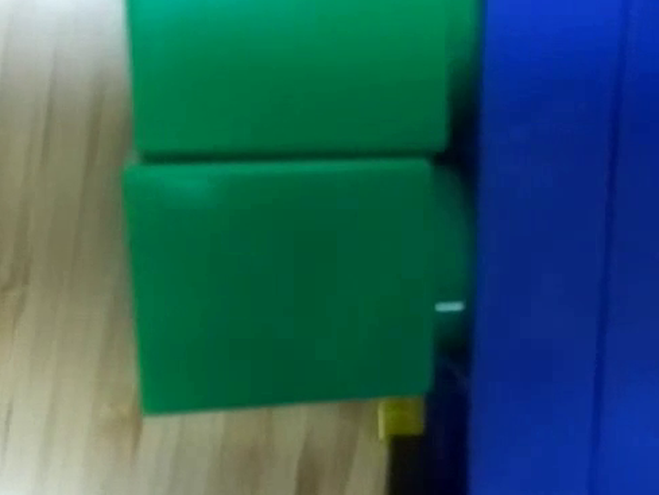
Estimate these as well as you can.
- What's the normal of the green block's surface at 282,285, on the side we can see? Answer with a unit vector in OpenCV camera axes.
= (0.14, 0.21, -0.97)
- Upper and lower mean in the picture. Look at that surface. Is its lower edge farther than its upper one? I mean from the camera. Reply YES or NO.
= YES
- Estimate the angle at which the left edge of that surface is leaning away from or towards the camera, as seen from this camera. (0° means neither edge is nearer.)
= towards by 6°
